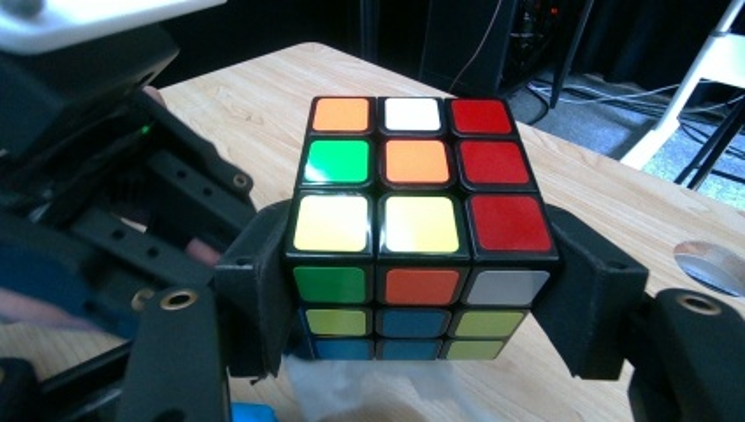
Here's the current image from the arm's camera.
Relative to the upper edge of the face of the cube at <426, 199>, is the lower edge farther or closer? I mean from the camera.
Closer
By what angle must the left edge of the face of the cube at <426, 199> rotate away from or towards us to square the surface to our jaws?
0°
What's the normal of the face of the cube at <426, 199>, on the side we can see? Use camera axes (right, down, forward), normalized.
(0.01, -0.58, -0.81)
